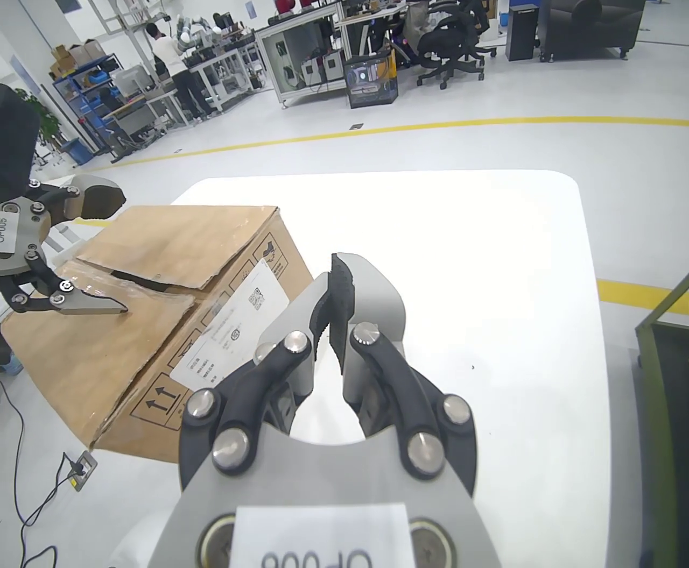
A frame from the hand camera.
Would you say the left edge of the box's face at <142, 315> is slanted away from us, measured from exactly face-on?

yes

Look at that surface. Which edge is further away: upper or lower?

the upper edge

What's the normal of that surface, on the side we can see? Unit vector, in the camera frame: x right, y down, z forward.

x=-0.24, y=-0.60, z=-0.76

